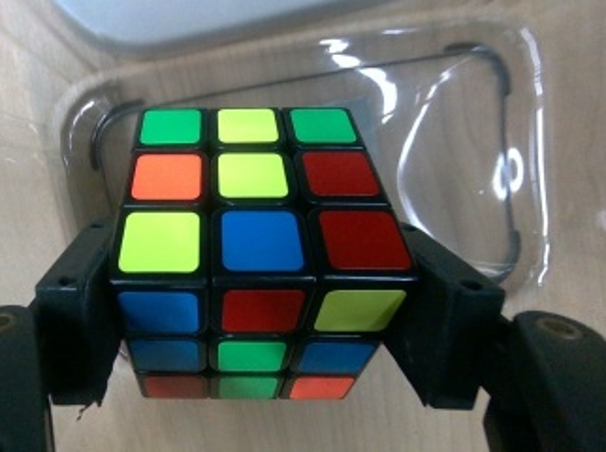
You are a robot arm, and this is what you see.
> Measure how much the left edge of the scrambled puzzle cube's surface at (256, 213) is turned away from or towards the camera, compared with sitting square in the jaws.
away from the camera by 1°
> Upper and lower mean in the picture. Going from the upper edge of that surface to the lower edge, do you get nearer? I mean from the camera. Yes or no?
yes
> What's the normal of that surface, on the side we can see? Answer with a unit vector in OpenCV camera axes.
x=0.17, y=-0.62, z=-0.77
